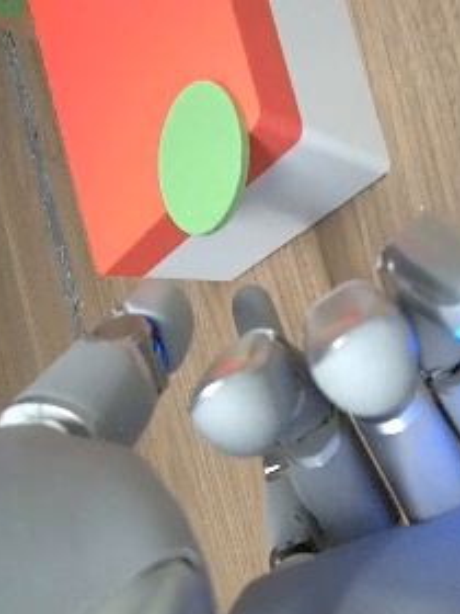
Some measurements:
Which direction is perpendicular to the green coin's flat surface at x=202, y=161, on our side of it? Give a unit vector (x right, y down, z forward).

x=-0.73, y=-0.01, z=-0.68

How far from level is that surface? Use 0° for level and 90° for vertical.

2 degrees

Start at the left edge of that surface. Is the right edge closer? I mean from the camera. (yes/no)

yes

